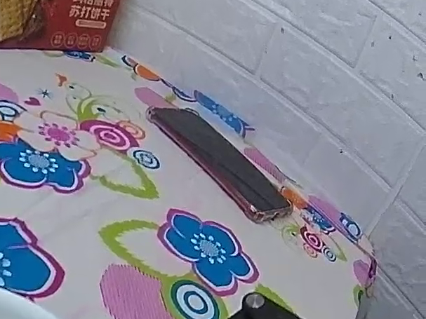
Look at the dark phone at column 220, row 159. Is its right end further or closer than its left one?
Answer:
closer
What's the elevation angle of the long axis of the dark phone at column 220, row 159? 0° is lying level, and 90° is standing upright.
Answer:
0°
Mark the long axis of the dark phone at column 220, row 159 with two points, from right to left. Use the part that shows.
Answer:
column 280, row 222 and column 156, row 100
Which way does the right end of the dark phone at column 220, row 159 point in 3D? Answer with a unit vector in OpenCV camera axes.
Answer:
(0.66, 0.60, -0.45)
